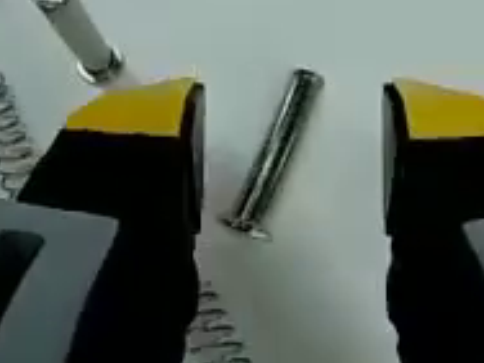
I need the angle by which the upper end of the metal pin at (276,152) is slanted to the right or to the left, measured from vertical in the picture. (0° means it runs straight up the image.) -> Right by 23°
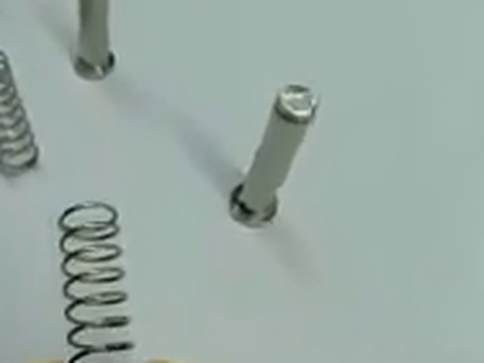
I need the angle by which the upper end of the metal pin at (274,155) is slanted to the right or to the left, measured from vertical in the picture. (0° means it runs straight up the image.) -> Right by 23°
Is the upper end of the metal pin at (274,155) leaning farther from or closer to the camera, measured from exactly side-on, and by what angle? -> Closer by 53°
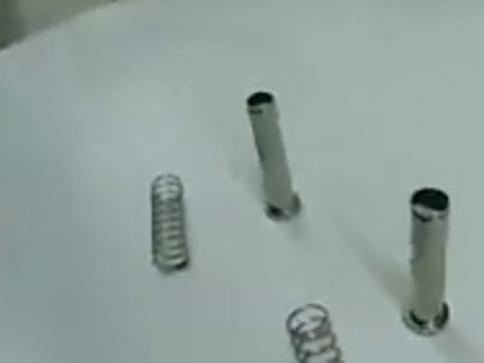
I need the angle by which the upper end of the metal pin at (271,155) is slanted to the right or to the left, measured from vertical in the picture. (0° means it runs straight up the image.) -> Left by 11°
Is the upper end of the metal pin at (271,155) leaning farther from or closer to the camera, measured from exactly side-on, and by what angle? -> Closer by 36°
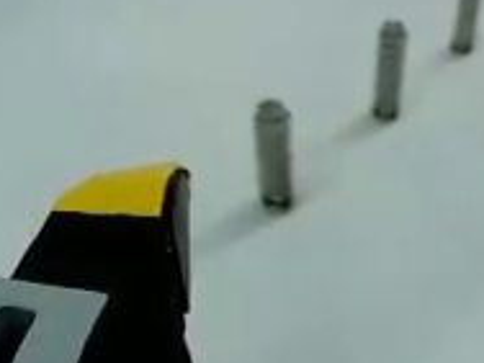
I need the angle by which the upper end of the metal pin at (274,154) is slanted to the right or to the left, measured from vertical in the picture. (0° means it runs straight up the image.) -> Left by 4°
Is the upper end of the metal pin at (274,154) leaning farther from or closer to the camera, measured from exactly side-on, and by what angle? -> Closer by 44°
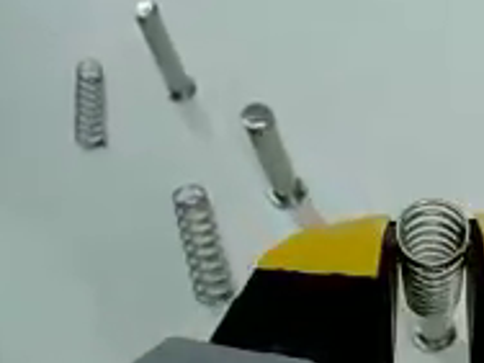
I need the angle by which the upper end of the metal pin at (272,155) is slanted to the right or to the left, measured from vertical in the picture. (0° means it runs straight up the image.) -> Left by 23°
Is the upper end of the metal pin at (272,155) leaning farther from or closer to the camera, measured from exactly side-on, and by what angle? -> Closer by 54°
